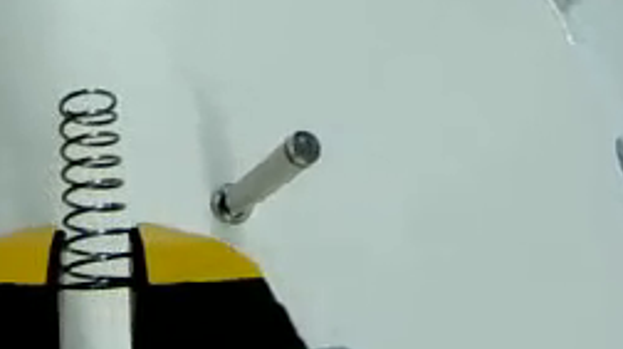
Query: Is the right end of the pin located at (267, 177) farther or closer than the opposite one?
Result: Closer
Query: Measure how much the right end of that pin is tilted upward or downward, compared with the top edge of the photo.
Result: Up by 38 degrees
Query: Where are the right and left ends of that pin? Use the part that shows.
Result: (316, 136) and (216, 216)
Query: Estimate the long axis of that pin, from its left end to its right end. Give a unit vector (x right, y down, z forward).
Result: [0.52, -0.37, -0.77]
